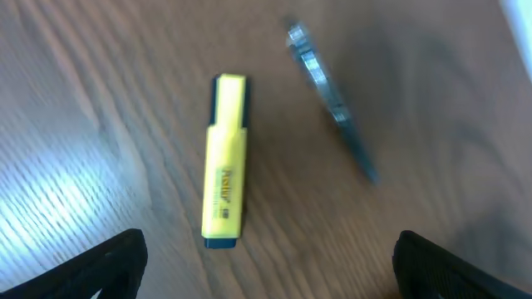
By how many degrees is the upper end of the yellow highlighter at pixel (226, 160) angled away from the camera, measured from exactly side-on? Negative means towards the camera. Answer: -5
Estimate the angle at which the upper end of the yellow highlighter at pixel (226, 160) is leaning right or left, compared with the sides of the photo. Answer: 4 degrees right
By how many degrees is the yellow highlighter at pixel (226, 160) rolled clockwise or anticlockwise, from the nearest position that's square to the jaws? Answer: 4 degrees clockwise
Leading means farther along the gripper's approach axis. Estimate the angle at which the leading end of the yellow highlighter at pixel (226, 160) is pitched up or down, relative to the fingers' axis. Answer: 66 degrees up
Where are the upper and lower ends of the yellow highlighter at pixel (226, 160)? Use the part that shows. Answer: (231, 74) and (221, 248)
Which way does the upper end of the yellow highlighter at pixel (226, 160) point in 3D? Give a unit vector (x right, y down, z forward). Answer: (0.07, -1.00, -0.04)
